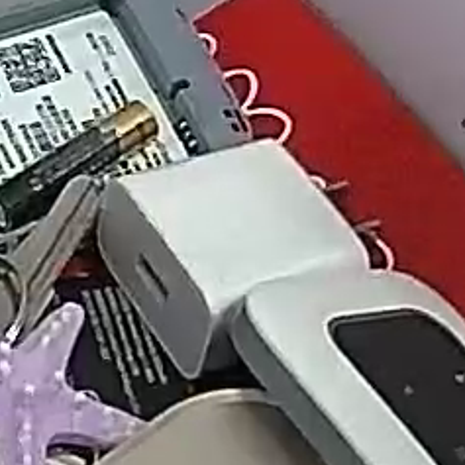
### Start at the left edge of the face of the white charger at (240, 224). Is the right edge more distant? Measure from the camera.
yes

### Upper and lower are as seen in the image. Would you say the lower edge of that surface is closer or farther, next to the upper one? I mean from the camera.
closer

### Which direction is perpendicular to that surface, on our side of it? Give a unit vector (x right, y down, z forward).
[0.16, -0.74, -0.65]

